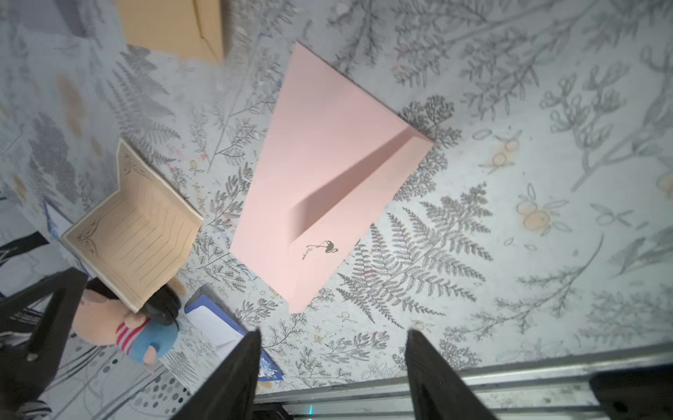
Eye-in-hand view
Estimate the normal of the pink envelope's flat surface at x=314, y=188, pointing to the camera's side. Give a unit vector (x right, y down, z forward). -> x=-0.38, y=0.42, z=-0.82
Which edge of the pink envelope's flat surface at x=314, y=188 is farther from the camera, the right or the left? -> the left edge
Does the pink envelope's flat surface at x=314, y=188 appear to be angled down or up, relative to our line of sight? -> down
